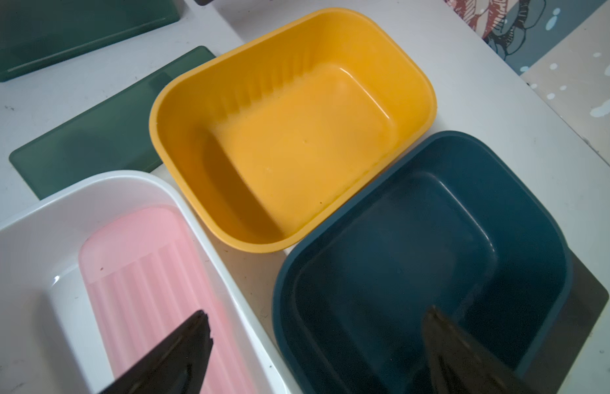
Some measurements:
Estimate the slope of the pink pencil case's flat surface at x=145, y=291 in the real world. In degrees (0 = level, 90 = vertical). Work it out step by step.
Normal (right, down, forward): x=0.14, y=-0.28, z=-0.95
Up: x=0.11, y=-0.31, z=-0.95
Result: 2 degrees
